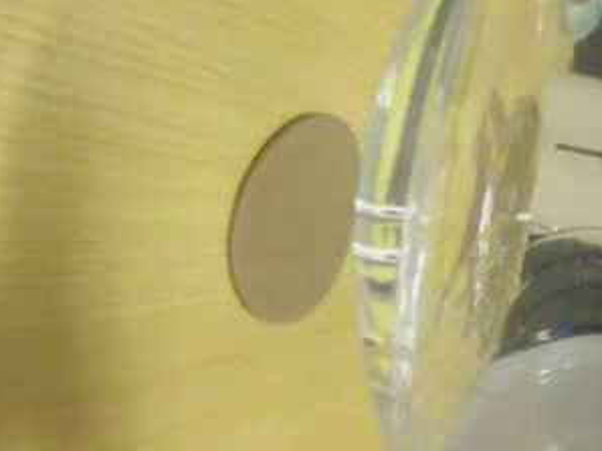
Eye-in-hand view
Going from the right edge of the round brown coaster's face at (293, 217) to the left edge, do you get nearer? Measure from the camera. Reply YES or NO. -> YES
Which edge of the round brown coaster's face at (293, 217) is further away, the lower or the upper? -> the lower edge
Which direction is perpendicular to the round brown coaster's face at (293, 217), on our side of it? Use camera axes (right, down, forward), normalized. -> [0.82, 0.18, -0.54]
